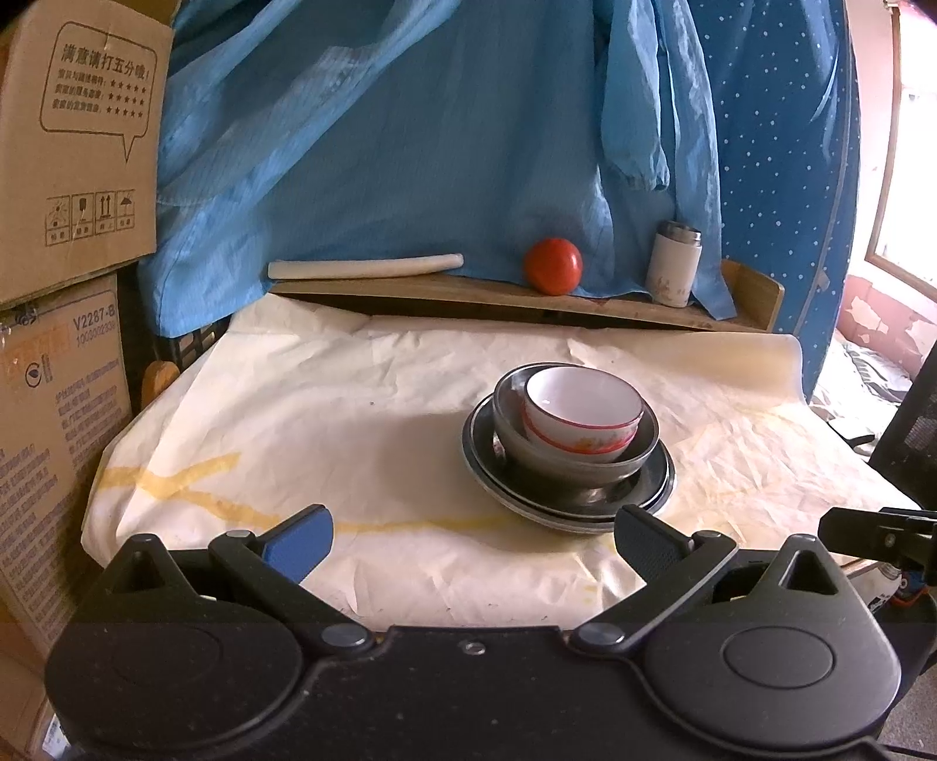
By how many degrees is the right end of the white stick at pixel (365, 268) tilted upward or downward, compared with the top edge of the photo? 3 deg up.
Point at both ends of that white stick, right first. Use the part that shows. (463, 265) and (268, 275)
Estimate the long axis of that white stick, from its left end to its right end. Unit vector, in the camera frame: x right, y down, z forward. (0.95, -0.08, 0.30)
